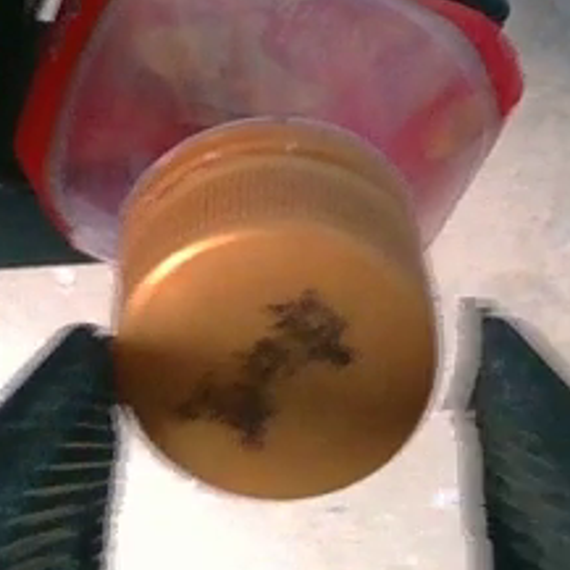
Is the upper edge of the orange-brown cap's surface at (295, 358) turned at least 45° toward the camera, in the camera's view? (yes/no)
no

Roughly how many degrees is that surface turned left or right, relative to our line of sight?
right by 1°

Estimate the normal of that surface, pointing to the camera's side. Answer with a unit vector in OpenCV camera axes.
x=0.00, y=0.50, z=-0.87

